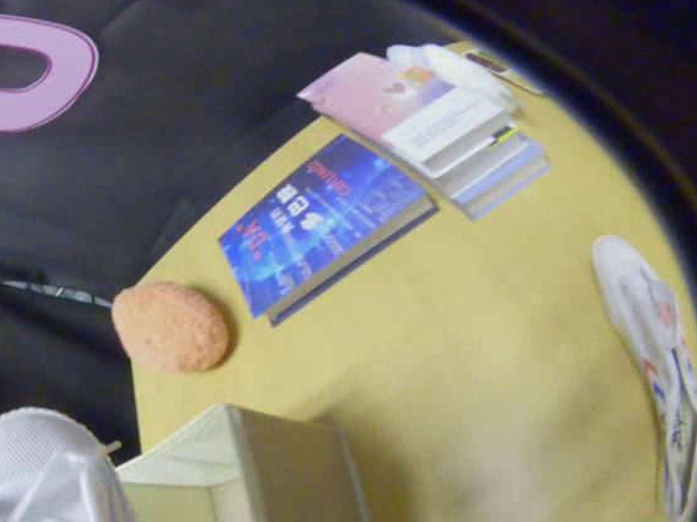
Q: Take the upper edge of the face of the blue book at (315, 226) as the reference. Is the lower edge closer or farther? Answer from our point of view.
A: Closer.
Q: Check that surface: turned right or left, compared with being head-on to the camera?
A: Left.
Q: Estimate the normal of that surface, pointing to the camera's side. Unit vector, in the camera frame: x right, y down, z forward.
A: (-0.47, -0.43, -0.77)
